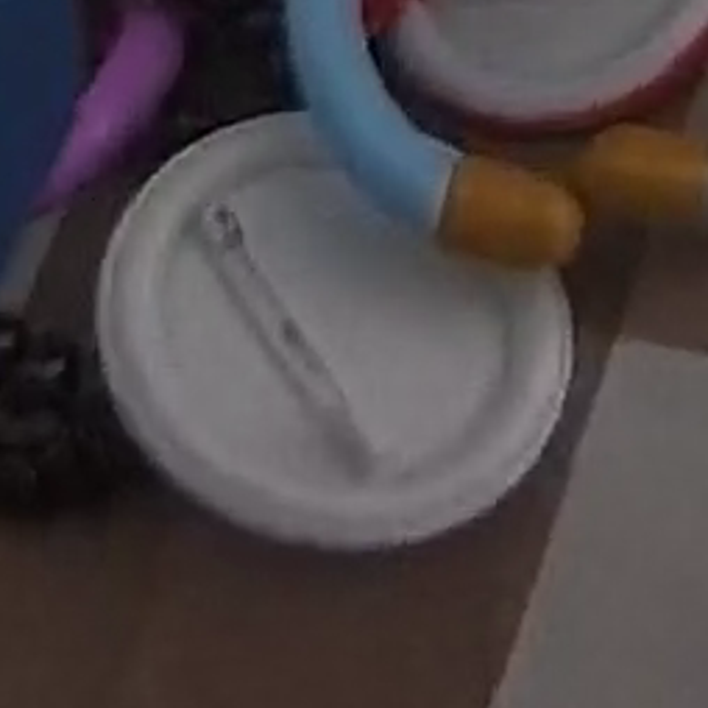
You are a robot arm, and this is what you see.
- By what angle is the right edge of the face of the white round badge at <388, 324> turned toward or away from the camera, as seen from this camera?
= Away from the camera by 2°.
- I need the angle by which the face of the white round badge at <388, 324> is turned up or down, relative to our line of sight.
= Up by 16°.
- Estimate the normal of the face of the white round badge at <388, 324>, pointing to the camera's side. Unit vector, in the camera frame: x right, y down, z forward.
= [0.02, -0.27, -0.96]
